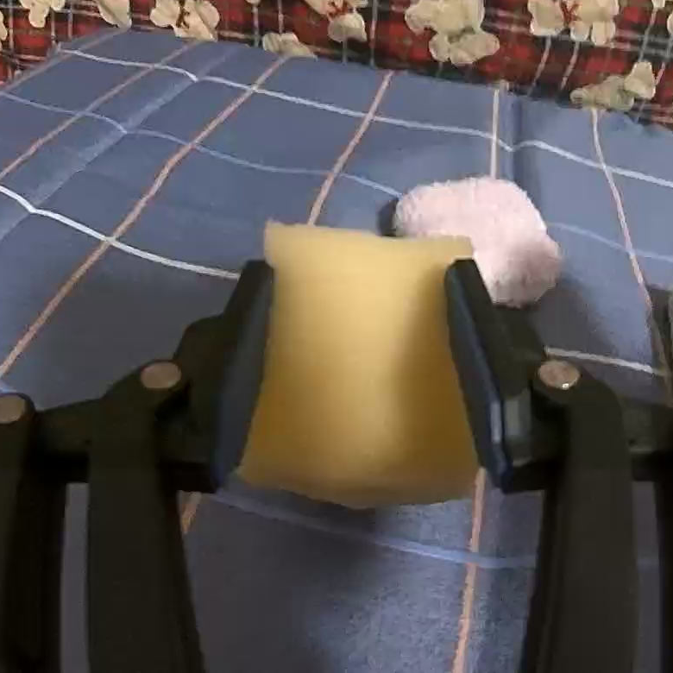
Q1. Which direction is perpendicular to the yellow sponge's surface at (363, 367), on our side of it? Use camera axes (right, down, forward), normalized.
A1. x=0.06, y=-0.28, z=-0.96

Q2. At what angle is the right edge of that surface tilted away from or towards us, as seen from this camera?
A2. away by 6 degrees

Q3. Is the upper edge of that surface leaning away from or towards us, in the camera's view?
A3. away

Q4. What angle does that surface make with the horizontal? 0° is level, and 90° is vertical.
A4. 22 degrees

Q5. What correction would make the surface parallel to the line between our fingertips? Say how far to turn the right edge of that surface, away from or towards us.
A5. turn it towards us by 5 degrees

